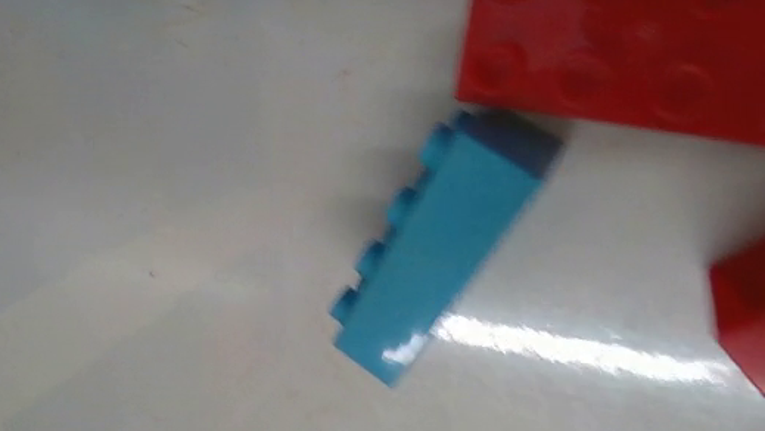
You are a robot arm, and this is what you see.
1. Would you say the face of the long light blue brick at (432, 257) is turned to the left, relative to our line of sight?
yep
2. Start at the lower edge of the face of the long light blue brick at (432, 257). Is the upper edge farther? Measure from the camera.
nope
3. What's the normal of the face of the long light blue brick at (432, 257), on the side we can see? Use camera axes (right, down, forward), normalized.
x=-0.39, y=0.29, z=-0.88
